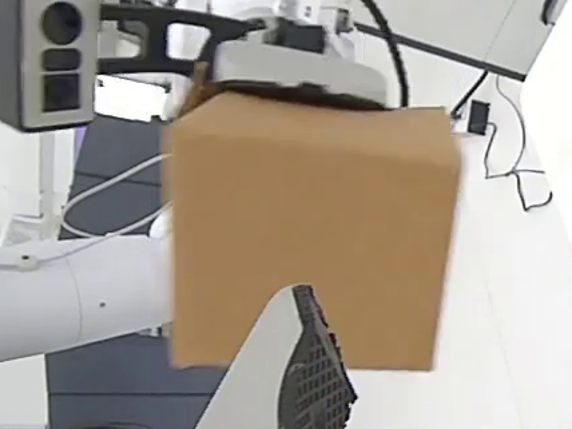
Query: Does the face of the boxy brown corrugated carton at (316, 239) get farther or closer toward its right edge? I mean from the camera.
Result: closer
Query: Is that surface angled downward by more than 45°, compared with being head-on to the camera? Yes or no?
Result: no
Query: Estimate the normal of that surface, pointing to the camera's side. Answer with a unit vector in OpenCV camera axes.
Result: (-0.20, 0.37, -0.91)
